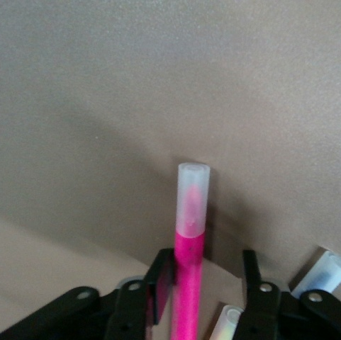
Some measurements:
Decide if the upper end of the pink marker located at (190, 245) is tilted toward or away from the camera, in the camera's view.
Toward.
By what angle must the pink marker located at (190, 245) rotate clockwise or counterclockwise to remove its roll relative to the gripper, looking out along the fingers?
Turn it 6° counterclockwise.
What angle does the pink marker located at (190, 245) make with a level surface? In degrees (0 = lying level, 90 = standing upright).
3°.
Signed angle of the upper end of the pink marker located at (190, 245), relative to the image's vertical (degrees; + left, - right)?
-3
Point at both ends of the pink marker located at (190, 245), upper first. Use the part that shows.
(194, 163) and (185, 339)
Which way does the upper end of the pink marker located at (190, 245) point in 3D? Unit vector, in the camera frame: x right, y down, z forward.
[0.03, -0.96, -0.26]
